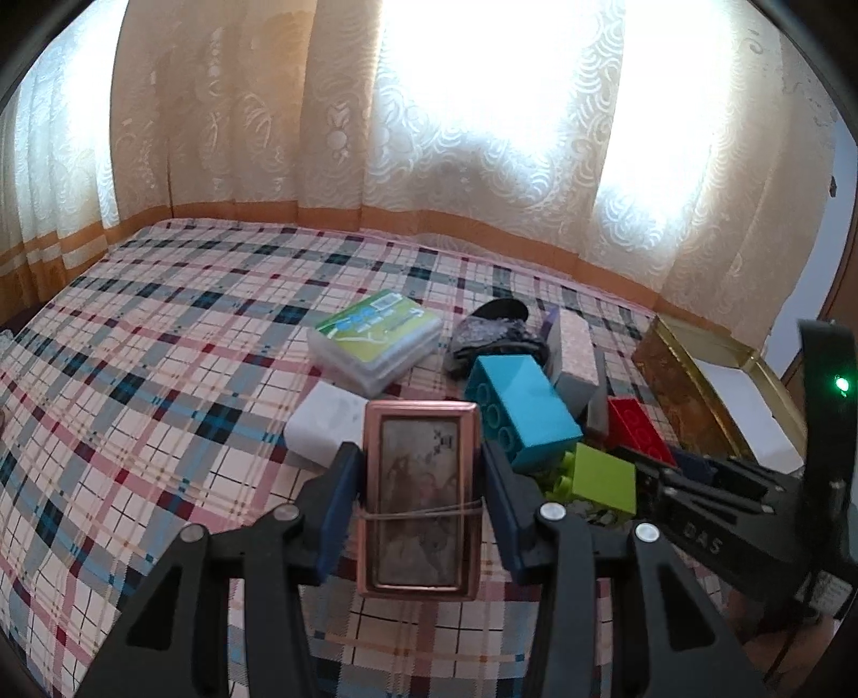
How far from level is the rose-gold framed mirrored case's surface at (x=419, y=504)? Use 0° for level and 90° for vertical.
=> 29 degrees.
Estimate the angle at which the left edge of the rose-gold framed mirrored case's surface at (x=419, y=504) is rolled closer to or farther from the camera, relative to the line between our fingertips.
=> Farther from the camera by 2 degrees.
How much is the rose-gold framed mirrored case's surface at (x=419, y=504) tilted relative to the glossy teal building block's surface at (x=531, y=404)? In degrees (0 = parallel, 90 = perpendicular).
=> 29 degrees.
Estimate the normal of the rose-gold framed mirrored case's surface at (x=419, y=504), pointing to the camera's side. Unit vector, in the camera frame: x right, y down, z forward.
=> (0.01, -0.40, -0.92)
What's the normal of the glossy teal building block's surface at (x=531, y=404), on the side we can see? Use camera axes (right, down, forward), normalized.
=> (0.19, -0.76, -0.62)
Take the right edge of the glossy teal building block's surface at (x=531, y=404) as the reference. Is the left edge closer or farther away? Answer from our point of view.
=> Closer.
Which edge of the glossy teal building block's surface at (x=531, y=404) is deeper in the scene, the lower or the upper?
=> The upper edge.
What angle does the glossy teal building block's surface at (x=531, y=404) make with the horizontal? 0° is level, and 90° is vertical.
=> 0 degrees.
